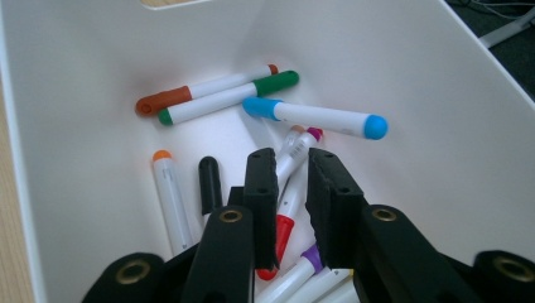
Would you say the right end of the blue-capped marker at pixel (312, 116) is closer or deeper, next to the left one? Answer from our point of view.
closer
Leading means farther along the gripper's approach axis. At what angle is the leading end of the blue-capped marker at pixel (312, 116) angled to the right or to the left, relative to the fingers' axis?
left by 40°
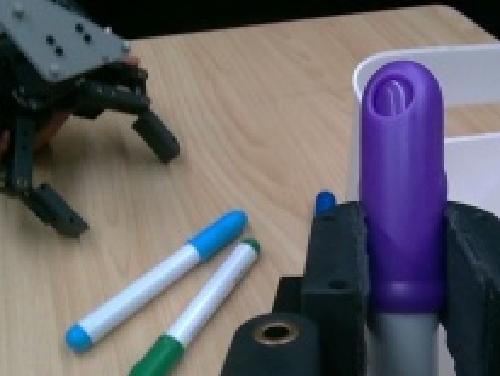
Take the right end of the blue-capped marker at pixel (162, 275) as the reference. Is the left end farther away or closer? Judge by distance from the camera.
closer
